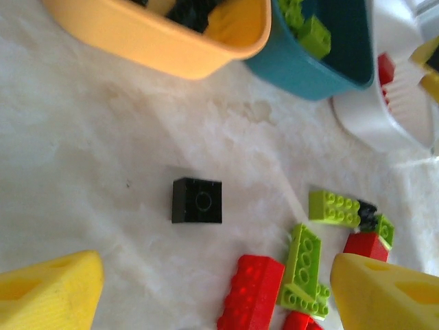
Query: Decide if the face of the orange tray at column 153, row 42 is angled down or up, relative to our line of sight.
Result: Down.
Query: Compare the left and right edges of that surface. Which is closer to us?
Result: Right.
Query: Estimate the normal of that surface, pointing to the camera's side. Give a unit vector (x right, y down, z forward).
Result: (-0.12, 0.99, -0.08)
